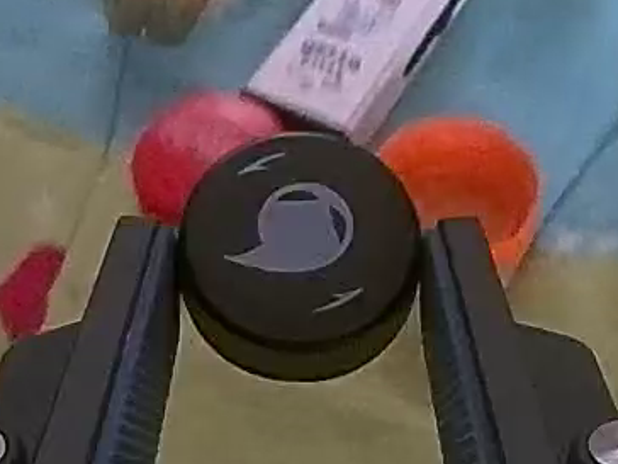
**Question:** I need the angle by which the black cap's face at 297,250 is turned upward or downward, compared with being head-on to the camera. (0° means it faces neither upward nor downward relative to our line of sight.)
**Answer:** 22 degrees up

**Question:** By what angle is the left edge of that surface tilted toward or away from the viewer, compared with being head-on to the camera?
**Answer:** 4 degrees away

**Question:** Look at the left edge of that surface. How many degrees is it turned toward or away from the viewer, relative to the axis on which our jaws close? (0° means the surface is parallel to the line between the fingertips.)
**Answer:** 4 degrees away

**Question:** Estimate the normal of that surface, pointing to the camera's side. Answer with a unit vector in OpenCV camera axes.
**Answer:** (-0.06, -0.39, -0.92)

